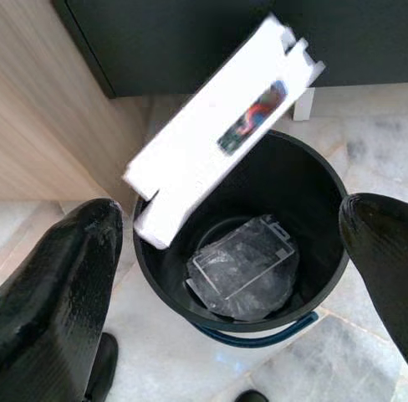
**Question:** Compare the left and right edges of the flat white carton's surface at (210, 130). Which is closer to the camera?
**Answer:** The left edge

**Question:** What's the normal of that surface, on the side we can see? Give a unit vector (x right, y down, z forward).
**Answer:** x=0.24, y=0.20, z=-0.95

